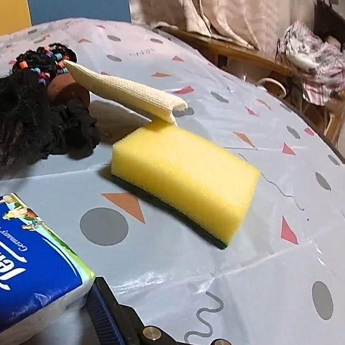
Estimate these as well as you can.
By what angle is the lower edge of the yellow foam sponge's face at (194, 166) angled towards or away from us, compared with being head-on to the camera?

54 deg towards us.

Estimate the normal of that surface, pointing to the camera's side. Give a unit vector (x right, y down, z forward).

[0.20, -0.77, -0.61]

